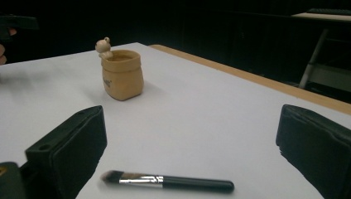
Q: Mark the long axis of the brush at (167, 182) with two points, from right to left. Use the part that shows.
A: (233, 187) and (102, 176)
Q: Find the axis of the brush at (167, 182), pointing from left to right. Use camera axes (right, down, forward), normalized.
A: x=1.00, y=0.05, z=-0.07
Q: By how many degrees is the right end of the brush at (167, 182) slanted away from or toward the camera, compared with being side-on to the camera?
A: toward by 5°
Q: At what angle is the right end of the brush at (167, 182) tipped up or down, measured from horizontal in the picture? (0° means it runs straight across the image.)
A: down by 5°
